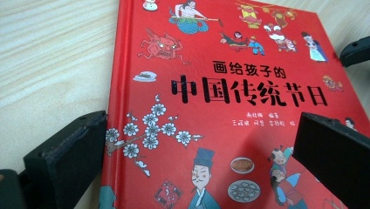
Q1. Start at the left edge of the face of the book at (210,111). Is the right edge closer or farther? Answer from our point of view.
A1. farther

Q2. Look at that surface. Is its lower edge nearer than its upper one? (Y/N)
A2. Y

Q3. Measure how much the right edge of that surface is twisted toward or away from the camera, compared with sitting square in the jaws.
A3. 12 degrees away from the camera

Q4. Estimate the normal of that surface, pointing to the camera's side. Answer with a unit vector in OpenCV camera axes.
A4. [0.22, -0.41, -0.89]

